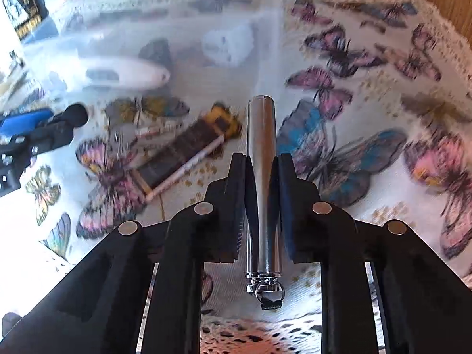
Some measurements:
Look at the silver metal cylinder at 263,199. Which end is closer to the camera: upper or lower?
Lower.
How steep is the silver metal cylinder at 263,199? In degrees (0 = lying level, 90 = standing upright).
0°.
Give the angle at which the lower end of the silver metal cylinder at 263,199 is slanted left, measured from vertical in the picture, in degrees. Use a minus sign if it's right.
-2
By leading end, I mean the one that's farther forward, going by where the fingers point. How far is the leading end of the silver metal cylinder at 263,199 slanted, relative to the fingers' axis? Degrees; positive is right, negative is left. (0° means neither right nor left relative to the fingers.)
-1
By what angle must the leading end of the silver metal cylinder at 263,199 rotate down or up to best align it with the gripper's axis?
Turn it 33° down.
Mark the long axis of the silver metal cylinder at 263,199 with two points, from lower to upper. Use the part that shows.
266,300 and 260,95
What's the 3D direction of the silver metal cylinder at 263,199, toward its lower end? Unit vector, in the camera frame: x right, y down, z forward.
[-0.04, 0.91, -0.42]
